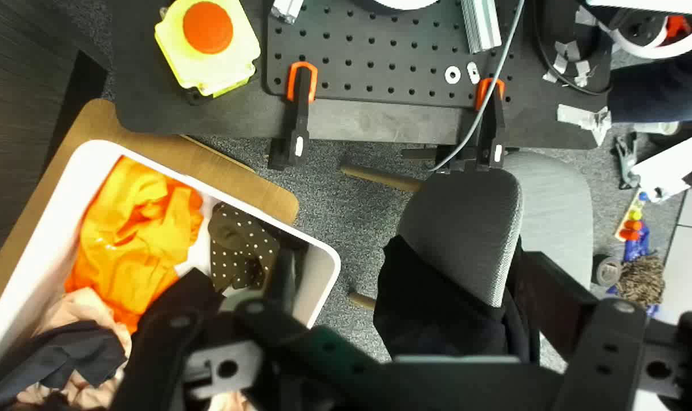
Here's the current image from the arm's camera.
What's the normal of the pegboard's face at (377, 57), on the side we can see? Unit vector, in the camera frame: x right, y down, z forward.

x=0.29, y=0.12, z=-0.95

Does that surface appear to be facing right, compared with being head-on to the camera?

yes

